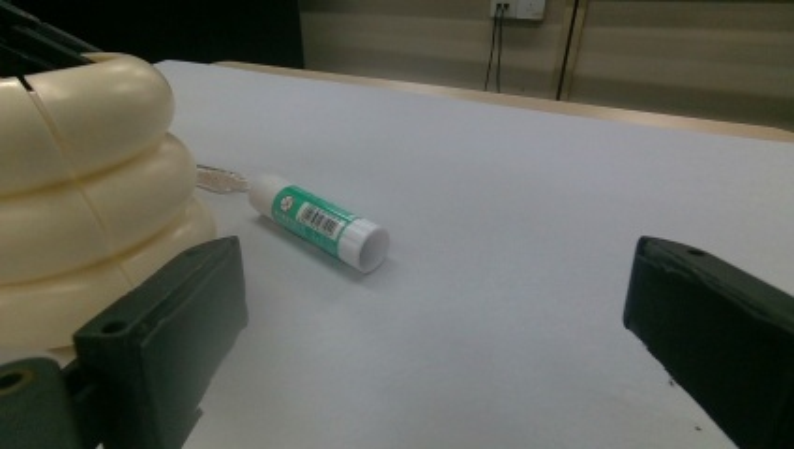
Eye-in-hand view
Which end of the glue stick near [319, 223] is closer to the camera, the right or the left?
the right end
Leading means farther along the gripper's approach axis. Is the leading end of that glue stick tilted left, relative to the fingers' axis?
yes
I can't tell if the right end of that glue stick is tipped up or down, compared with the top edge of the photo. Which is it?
down
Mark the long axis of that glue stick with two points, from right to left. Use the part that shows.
[384, 257] and [250, 186]
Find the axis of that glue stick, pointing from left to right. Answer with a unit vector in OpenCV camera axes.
x=0.78, y=0.36, z=-0.51
